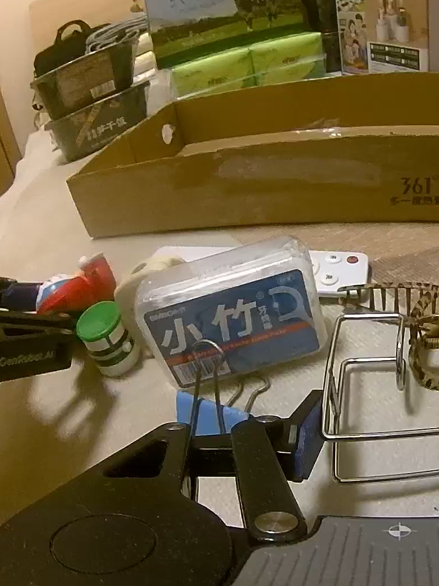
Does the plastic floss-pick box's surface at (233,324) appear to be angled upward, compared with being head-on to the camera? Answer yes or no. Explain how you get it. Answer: Normal (right, down, forward): x=0.00, y=0.49, z=-0.87
Result: No
